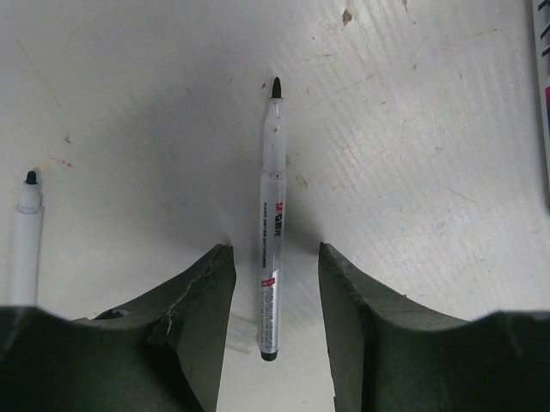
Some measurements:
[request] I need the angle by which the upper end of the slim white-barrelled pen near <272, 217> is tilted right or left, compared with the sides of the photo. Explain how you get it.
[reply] Ends: upper <275, 77>; lower <268, 360>
Result: 1 deg right
